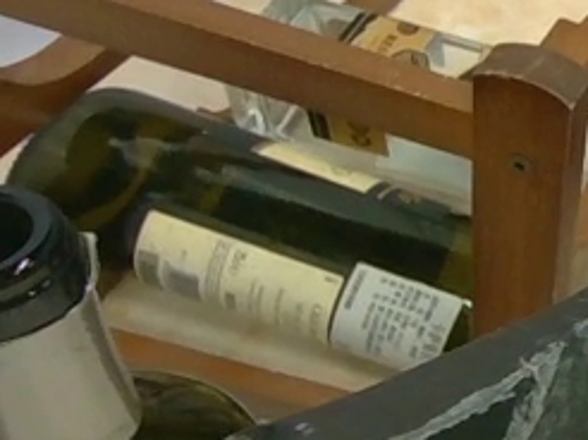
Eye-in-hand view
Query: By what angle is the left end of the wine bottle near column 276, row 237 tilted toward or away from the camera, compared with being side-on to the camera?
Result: Away by 23 degrees
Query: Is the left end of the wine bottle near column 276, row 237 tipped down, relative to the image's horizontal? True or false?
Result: False
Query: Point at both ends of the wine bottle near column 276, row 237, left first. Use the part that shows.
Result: column 33, row 135 and column 474, row 323
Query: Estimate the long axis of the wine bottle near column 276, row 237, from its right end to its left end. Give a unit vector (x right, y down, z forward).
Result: [-0.81, -0.45, 0.37]
